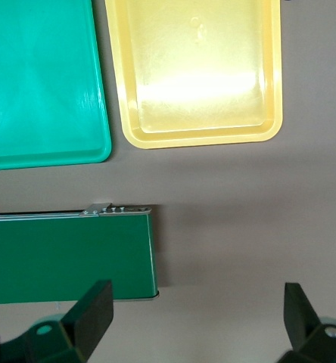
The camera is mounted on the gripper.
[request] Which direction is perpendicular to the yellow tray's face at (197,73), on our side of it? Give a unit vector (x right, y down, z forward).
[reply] x=-0.15, y=0.22, z=-0.96
